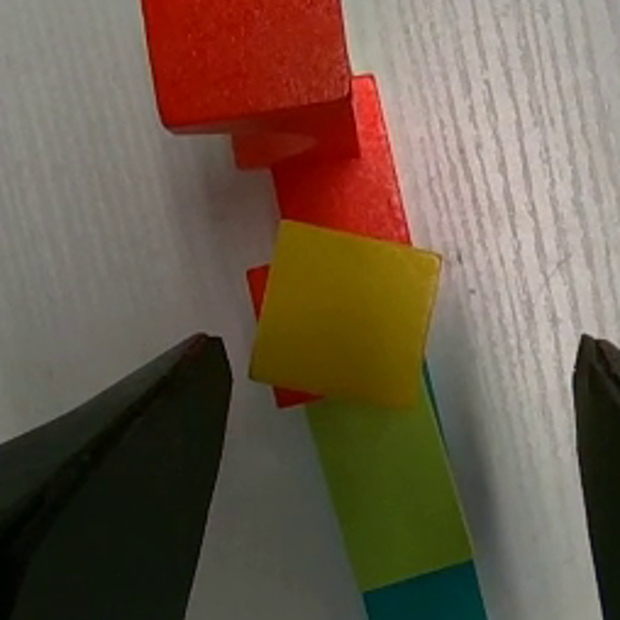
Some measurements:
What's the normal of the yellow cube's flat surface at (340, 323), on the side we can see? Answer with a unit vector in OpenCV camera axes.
(-0.09, 0.00, -1.00)
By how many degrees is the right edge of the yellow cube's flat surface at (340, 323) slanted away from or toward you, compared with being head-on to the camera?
toward by 4 deg
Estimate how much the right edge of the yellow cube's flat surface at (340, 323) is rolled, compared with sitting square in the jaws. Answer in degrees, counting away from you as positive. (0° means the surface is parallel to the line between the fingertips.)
2
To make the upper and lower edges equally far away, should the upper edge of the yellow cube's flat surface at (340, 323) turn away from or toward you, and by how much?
turn it away from me by 1 deg
